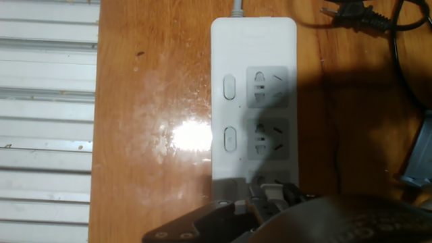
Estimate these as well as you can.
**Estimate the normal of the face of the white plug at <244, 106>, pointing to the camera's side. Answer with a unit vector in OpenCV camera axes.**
x=-0.01, y=-0.03, z=-1.00

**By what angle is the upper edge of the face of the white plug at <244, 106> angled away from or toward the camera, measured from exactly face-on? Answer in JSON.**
{"direction": "away", "degrees": 4}

